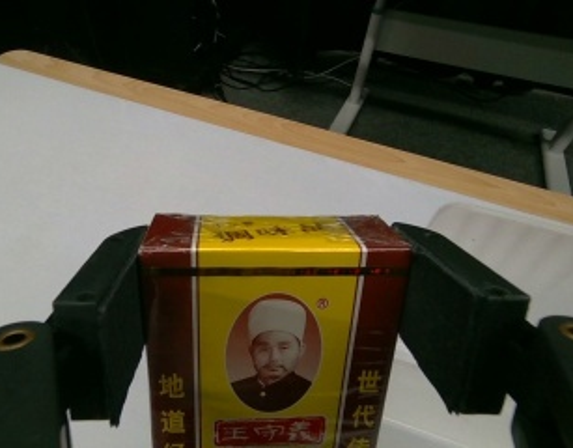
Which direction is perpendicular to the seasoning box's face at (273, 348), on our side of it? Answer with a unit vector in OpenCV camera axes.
[0.16, 0.29, -0.94]
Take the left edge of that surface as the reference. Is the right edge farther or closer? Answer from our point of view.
farther
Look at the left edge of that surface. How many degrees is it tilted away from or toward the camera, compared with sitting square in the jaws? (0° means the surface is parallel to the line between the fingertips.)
2° toward the camera
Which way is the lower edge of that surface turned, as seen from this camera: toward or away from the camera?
away from the camera
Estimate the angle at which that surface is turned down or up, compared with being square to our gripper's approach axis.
1° up
